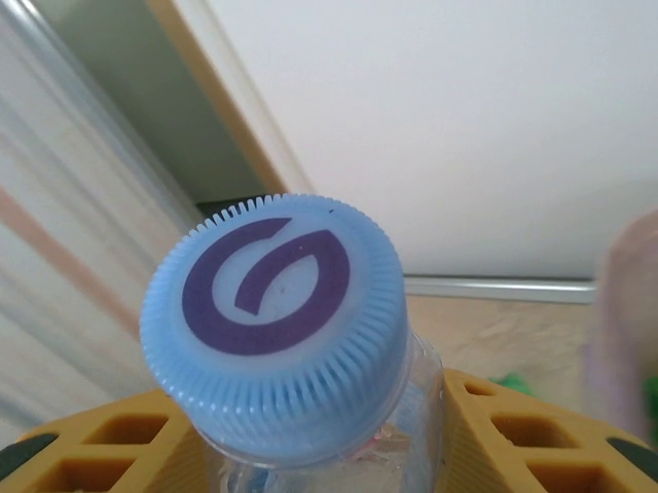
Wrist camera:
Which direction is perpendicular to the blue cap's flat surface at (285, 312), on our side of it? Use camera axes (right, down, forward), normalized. (-0.13, -0.63, -0.77)
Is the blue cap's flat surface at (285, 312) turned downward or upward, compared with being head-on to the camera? up
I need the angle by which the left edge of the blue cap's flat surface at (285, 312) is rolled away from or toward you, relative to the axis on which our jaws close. away by 7 degrees
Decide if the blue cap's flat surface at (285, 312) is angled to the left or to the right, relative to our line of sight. left
